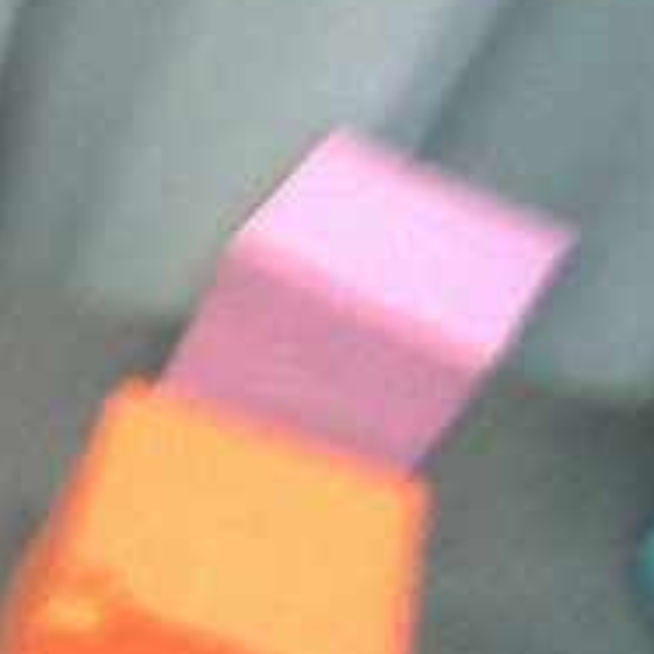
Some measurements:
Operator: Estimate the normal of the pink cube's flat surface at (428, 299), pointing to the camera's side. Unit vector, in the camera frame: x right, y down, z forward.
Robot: (0.39, -0.72, -0.57)
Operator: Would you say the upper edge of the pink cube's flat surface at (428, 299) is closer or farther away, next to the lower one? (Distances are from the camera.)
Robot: farther away
